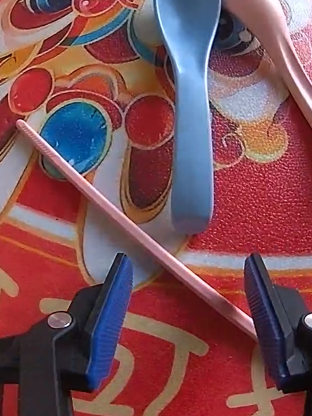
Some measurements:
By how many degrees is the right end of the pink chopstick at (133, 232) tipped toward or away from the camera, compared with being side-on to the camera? Toward by 6°.
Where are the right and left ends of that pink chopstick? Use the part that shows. (259, 334) and (17, 120)
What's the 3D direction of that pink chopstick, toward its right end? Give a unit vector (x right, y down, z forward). [0.75, 0.65, -0.07]
